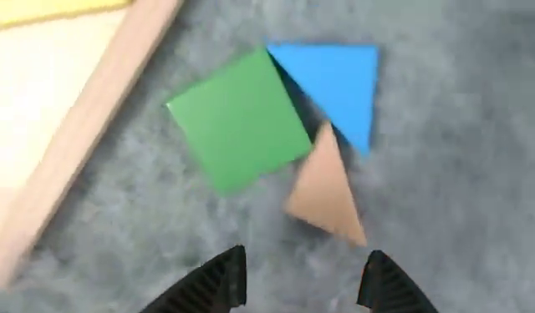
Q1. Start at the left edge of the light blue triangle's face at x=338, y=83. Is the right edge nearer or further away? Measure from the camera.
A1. Further away.

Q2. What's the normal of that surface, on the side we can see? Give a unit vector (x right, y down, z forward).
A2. x=0.08, y=0.26, z=-0.96

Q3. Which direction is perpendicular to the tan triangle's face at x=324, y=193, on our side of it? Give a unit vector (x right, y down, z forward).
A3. x=0.13, y=0.24, z=-0.96

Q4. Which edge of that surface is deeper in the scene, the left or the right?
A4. The right edge.

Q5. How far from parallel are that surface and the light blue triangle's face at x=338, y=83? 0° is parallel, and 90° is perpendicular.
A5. 3 deg.

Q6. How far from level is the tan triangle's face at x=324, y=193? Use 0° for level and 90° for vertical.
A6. 2 deg.

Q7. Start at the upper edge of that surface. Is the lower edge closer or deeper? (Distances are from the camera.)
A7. Deeper.

